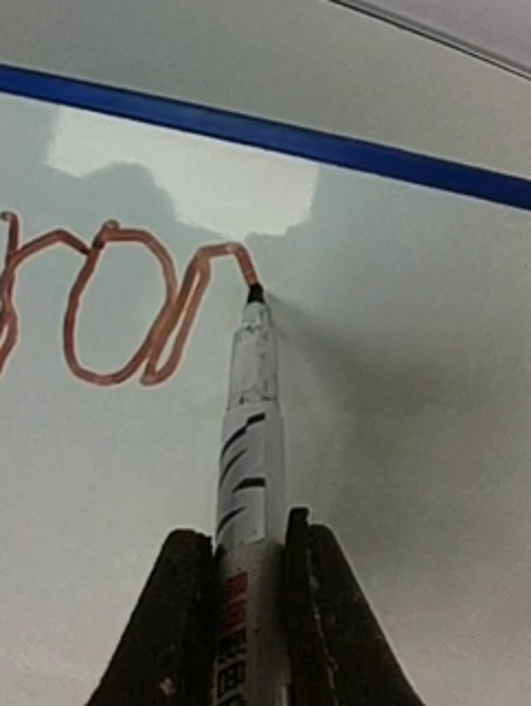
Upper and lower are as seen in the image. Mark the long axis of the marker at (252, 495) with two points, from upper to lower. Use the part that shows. (253, 286) and (249, 705)
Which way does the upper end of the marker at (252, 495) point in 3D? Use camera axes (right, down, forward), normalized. x=-0.01, y=-0.55, z=0.83
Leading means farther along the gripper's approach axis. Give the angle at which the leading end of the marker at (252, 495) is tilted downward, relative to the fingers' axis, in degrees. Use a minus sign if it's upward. 6
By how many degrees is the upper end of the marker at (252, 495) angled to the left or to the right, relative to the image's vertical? to the right by 1°
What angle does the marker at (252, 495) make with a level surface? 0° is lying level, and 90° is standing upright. 22°
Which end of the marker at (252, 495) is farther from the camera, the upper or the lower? the upper end
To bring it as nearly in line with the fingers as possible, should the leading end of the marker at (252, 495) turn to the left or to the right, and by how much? turn it to the left by 1°
